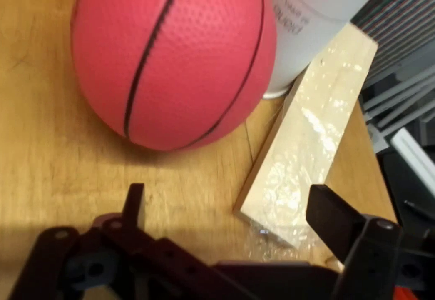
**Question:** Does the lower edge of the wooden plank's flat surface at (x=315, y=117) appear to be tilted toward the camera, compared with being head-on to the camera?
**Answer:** yes

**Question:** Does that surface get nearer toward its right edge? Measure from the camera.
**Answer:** no

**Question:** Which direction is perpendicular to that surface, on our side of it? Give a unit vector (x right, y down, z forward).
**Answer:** [0.37, -0.24, -0.90]

